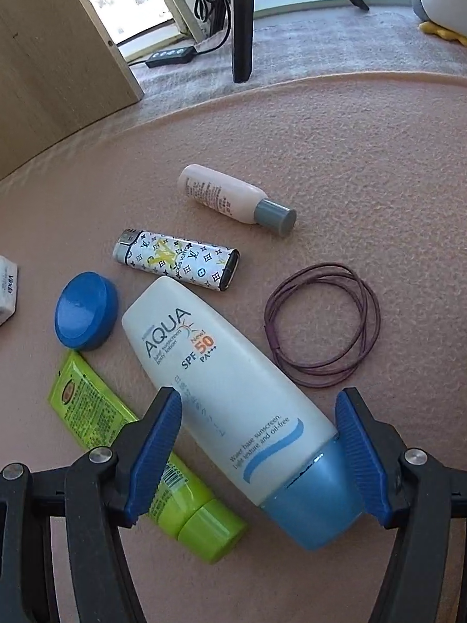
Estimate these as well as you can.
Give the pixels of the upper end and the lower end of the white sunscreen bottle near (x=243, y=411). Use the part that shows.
(x=149, y=284) and (x=346, y=528)
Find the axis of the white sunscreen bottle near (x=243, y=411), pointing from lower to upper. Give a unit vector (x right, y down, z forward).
[-0.58, -0.65, 0.49]
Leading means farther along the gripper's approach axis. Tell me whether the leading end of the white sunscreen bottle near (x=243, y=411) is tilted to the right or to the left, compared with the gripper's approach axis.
Left
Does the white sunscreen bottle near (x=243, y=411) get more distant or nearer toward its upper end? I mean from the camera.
More distant
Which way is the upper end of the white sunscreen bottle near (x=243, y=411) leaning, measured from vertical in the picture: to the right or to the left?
Left
